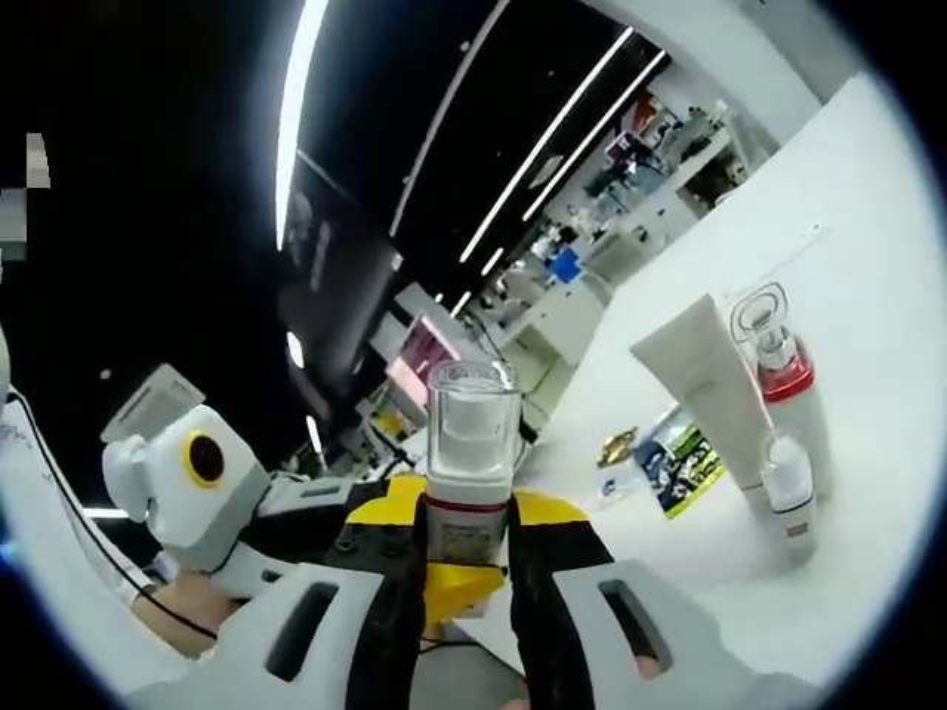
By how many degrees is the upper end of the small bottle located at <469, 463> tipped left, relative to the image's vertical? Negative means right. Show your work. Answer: Ends: upper <475, 362>; lower <463, 564>
Result: -3
